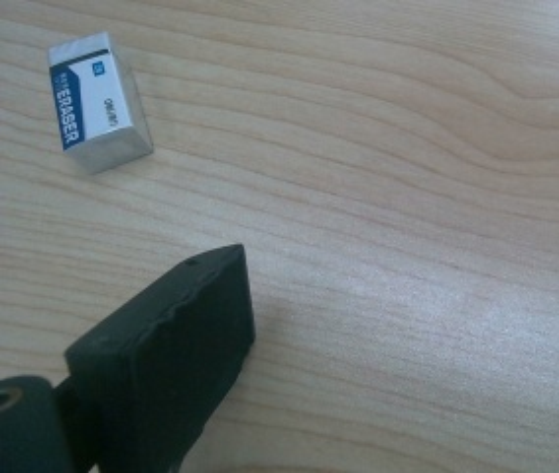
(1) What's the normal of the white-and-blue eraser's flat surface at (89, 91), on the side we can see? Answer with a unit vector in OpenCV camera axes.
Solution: x=-0.27, y=-0.45, z=-0.85
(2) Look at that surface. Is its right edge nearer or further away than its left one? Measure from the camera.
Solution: nearer
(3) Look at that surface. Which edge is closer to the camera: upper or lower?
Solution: lower
